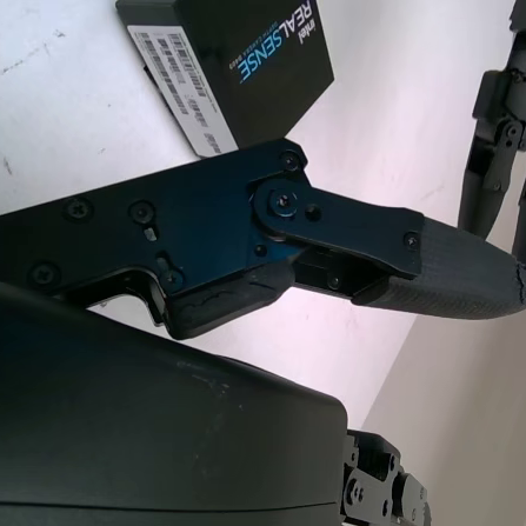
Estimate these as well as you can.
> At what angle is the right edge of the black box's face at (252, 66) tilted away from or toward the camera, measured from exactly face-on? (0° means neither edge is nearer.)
Away from the camera by 50 deg.
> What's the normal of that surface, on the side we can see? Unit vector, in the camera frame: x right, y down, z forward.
[0.78, 0.29, -0.56]
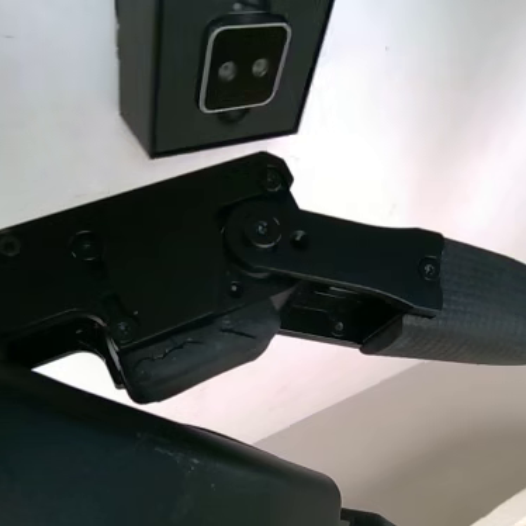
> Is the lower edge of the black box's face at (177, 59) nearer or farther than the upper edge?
Farther.
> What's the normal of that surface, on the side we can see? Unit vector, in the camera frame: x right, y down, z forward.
[0.47, 0.69, -0.55]
